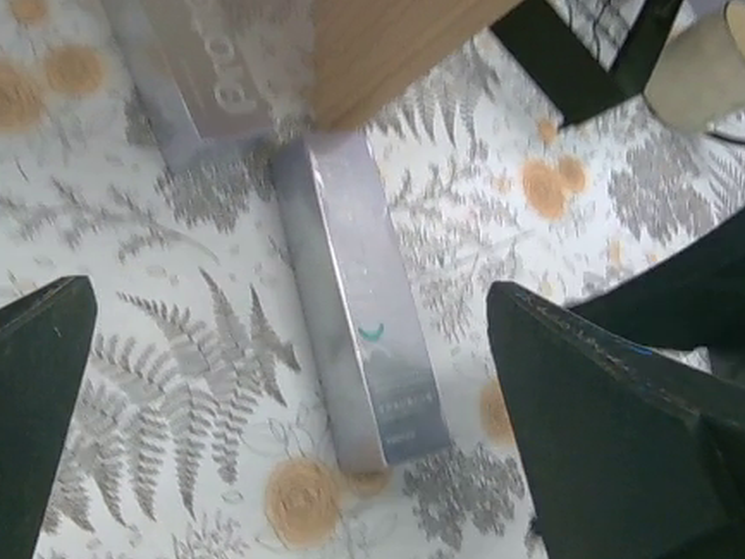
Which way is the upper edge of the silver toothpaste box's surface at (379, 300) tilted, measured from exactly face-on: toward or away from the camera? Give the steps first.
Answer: Normal (right, down, forward): x=0.56, y=-0.27, z=-0.78
Result: away
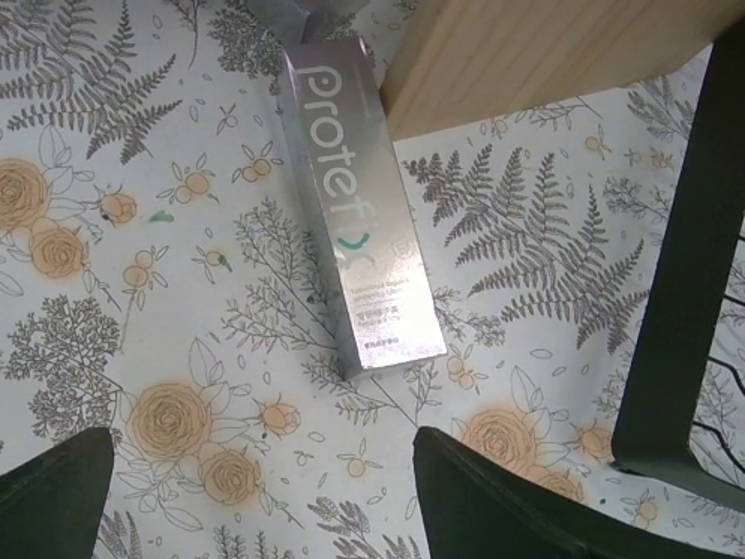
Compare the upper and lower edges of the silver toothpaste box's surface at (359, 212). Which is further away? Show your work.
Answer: Normal (right, down, forward): x=0.24, y=-0.29, z=-0.93
Result: upper
